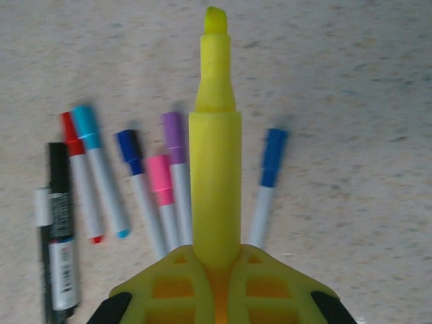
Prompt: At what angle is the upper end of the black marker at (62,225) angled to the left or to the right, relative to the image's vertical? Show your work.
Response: Ends: upper (59,142); lower (65,317)
Result: 2 degrees left

